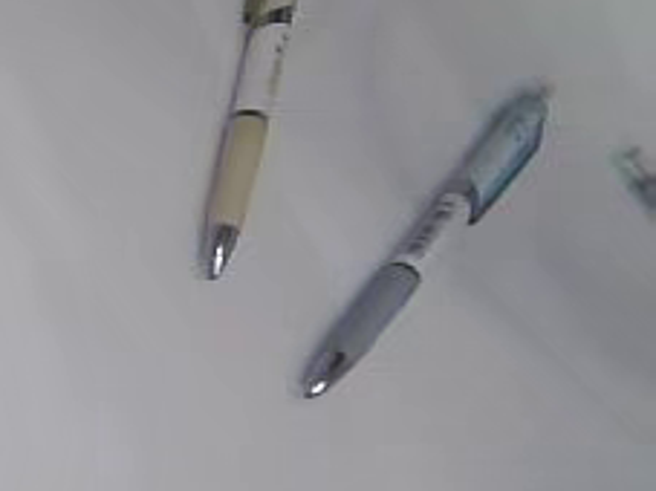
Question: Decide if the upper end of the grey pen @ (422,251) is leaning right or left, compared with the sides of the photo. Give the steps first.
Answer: Ends: upper (554,92); lower (302,395)
Result: Right

